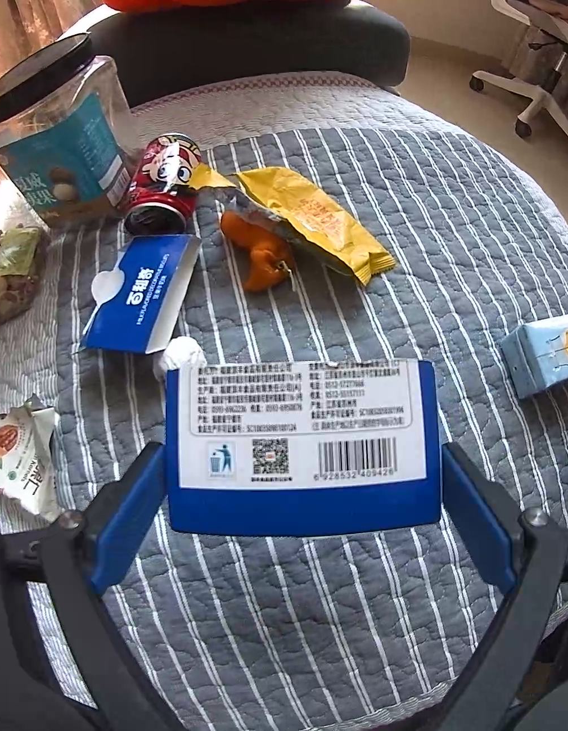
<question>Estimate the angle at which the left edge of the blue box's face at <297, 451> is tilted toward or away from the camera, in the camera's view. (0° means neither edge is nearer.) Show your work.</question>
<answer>Normal (right, down, forward): x=-0.06, y=-0.21, z=-0.98
Result: 1° away</answer>
